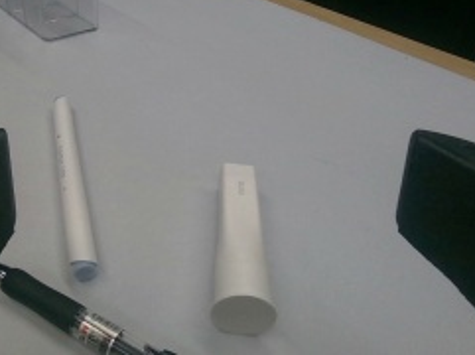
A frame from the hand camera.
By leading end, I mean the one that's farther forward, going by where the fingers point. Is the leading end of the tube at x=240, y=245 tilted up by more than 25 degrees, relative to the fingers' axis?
No.
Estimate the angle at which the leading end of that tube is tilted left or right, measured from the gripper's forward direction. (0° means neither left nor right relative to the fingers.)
Right by 8 degrees.
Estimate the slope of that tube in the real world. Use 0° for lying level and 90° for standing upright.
2 degrees.
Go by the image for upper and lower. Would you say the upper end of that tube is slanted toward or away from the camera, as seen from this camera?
Away from the camera.
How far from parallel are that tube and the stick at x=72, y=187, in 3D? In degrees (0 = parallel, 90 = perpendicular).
22 degrees.
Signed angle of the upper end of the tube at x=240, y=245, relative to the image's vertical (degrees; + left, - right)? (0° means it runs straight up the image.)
2
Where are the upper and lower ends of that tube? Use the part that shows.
x=237, y=164 and x=243, y=335
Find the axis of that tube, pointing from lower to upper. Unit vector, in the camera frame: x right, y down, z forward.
x=-0.01, y=-0.64, z=0.77
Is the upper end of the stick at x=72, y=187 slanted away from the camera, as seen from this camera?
Yes.
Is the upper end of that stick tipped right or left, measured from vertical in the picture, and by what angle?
Left by 7 degrees.
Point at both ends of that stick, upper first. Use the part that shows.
x=61, y=97 and x=84, y=282
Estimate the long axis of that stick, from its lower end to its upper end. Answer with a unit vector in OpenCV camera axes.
x=-0.38, y=-0.65, z=0.66
